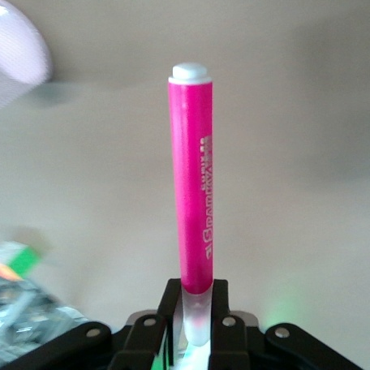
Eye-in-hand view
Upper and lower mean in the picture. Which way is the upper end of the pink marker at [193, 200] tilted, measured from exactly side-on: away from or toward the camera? toward
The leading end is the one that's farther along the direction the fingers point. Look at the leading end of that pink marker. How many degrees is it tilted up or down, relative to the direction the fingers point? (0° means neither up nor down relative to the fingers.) down by 67 degrees
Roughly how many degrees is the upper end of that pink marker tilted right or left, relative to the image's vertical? left by 3 degrees
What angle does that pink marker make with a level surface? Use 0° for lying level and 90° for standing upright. 16 degrees
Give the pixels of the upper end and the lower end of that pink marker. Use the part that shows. [187, 63] and [200, 345]
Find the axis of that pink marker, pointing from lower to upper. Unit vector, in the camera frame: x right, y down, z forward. [-0.05, -0.87, -0.48]
